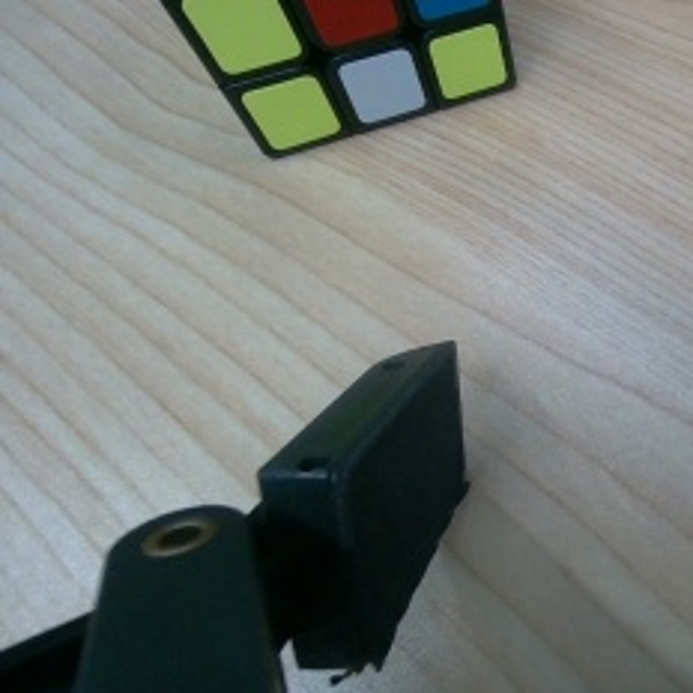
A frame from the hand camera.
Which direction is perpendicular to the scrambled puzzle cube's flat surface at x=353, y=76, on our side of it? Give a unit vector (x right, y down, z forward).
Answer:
[0.18, 0.81, -0.56]
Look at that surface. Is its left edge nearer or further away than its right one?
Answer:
Nearer
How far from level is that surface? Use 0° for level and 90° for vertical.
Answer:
89°
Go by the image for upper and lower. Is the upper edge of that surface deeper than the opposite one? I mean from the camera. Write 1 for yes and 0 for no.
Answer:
0
